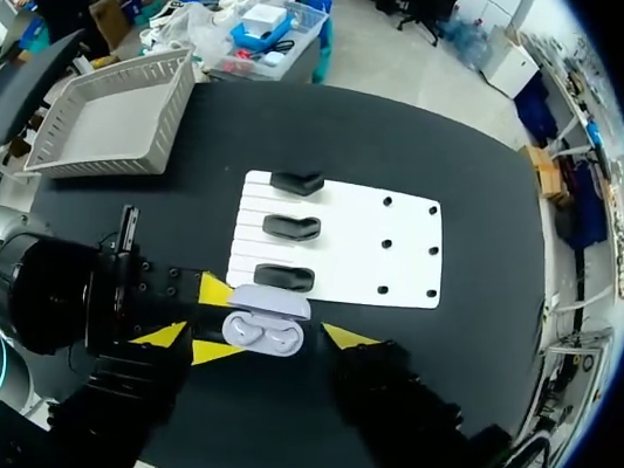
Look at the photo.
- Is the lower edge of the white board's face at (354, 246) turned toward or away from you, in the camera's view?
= Toward
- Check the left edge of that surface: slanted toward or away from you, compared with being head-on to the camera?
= Toward
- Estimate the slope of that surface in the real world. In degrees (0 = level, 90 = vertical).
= 1°
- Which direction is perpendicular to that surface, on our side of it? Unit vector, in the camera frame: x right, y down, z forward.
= x=0.12, y=-0.21, z=-0.97
